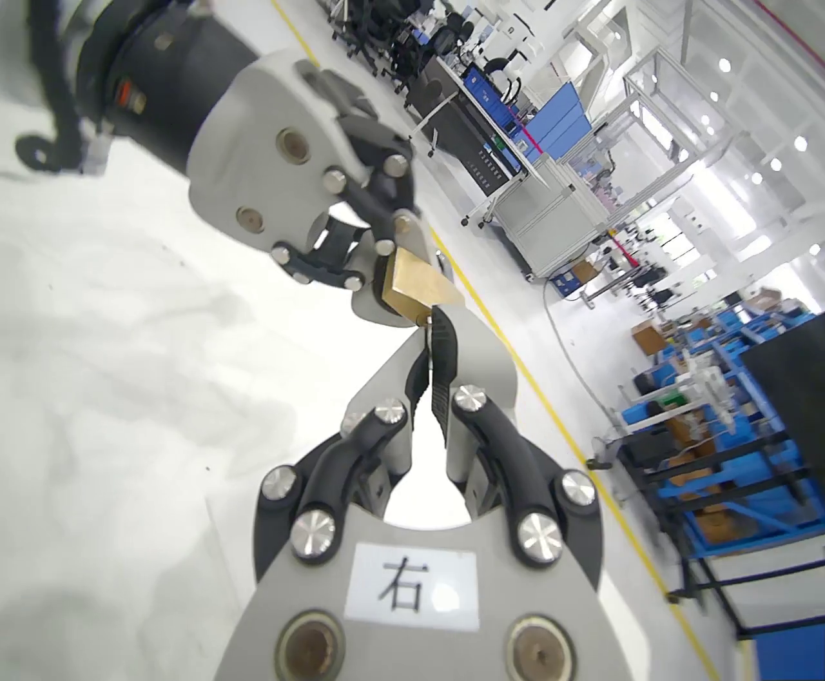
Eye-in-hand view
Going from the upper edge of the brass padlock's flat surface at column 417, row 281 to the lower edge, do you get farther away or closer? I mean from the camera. closer
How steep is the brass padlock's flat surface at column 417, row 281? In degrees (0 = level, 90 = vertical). 13 degrees
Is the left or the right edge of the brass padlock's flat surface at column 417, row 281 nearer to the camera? left
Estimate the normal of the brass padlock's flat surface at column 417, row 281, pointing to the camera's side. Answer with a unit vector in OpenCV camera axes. (0.48, -0.33, -0.82)
